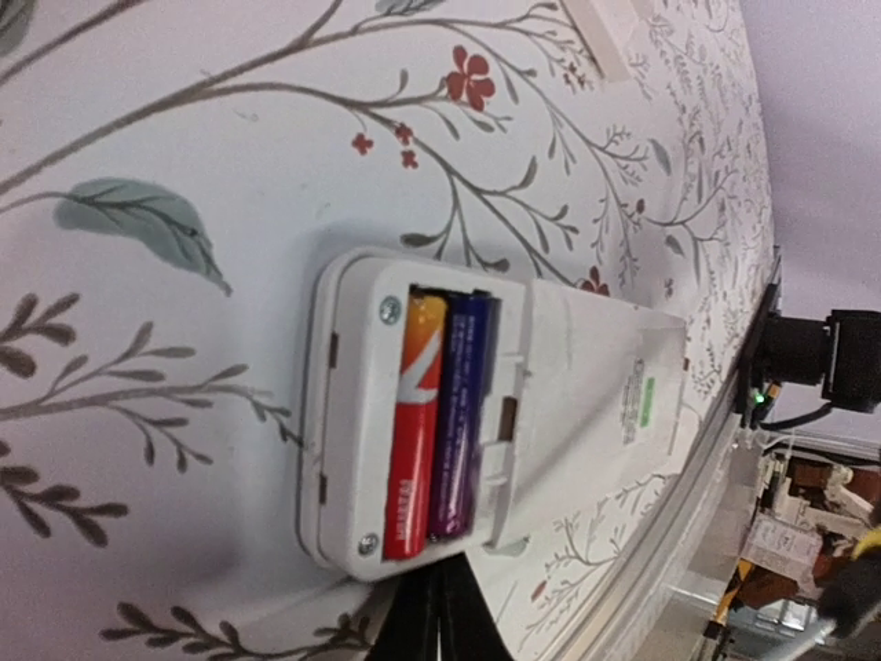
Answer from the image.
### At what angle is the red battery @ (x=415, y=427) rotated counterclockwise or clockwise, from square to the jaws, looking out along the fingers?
CW by 6 deg

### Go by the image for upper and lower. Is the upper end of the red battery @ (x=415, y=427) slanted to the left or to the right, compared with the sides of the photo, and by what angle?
right by 5 deg

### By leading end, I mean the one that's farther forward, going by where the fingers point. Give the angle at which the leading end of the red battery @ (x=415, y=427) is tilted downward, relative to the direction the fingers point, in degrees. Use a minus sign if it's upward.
-64

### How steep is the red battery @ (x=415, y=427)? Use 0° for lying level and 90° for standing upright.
1 deg

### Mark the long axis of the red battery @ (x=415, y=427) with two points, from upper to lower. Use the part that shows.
(x=427, y=294) and (x=403, y=560)

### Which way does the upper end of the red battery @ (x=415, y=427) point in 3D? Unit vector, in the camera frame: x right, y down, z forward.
x=0.09, y=-1.00, z=-0.01

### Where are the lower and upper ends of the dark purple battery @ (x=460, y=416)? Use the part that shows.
(x=447, y=539) and (x=471, y=293)

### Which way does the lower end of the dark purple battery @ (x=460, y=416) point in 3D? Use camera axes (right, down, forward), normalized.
x=-0.09, y=1.00, z=0.03

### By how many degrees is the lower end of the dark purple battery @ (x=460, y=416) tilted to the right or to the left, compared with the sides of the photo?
left by 6 deg

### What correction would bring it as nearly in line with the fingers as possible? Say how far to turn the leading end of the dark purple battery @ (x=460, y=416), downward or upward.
turn it down by 66 deg

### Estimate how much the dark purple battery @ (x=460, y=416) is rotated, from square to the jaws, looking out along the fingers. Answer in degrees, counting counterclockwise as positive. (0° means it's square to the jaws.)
-6

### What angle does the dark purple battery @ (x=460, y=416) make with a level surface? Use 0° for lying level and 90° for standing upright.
0 deg

